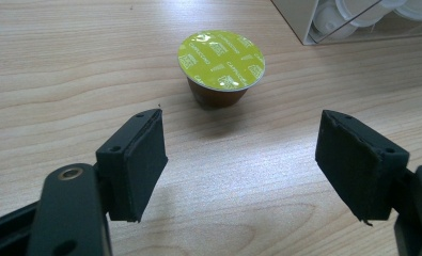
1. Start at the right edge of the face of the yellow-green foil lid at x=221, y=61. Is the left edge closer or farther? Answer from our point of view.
Closer.
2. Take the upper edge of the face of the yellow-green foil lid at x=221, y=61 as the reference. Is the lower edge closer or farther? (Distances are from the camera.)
Closer.
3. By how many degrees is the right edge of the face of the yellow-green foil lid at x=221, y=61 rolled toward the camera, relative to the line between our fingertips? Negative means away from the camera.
-9
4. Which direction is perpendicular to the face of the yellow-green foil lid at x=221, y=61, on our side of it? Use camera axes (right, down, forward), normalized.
(0.10, -0.51, -0.86)
